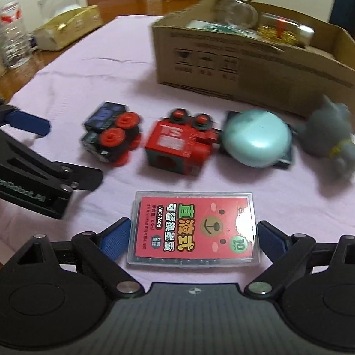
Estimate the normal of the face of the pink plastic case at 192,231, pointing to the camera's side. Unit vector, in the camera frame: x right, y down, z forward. (-0.09, -0.43, -0.90)
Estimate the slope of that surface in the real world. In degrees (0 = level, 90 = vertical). 7°
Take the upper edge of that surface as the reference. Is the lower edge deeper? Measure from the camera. no
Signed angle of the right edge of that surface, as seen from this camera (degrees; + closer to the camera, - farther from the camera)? 2
